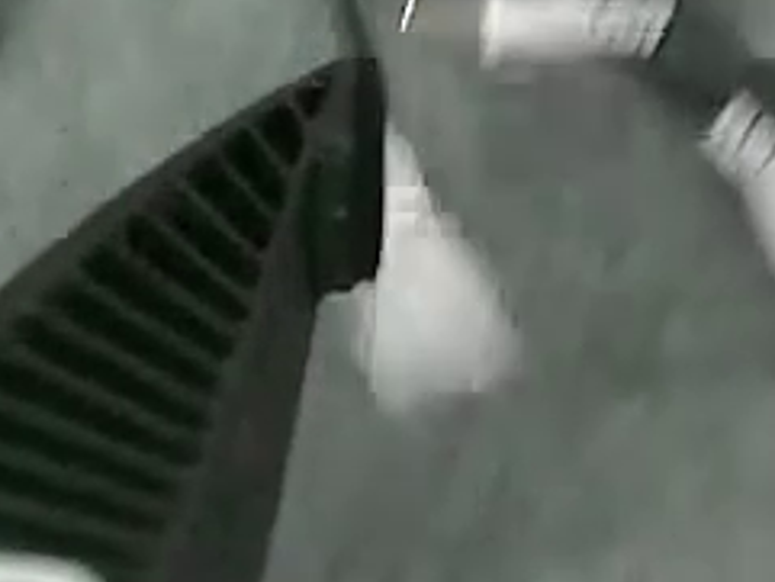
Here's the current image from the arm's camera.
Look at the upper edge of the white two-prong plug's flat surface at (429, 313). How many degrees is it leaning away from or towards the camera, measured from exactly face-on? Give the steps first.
Normal (right, down, forward): [0.13, 0.24, -0.96]
Result: Towards by 15°.

